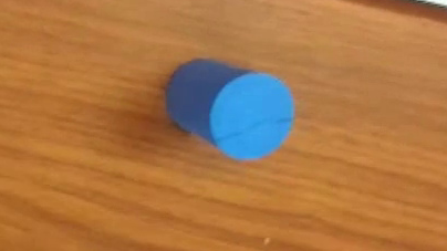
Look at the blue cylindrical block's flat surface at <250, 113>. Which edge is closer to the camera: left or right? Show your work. Normal (right, down, forward): (0.23, 0.14, -0.96)
Result: left
